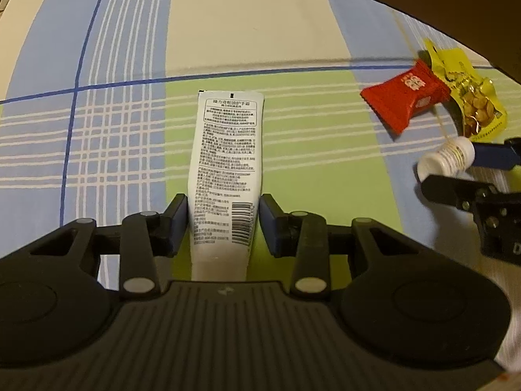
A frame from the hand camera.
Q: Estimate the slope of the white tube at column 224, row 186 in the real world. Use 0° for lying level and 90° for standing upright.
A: 4 degrees
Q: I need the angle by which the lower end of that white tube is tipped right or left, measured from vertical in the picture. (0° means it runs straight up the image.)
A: Left by 3 degrees
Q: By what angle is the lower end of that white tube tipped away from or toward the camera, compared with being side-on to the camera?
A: Toward the camera by 19 degrees
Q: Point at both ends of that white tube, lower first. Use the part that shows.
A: column 219, row 282 and column 229, row 90
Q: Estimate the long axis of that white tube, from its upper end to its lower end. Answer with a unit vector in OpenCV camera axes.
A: (0.00, 0.96, -0.27)
